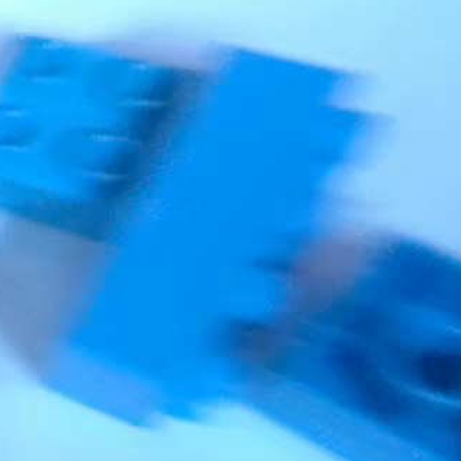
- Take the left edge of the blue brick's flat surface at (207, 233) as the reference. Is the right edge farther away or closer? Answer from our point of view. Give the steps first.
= Normal (right, down, forward): x=0.26, y=-0.32, z=-0.91
Result: farther away
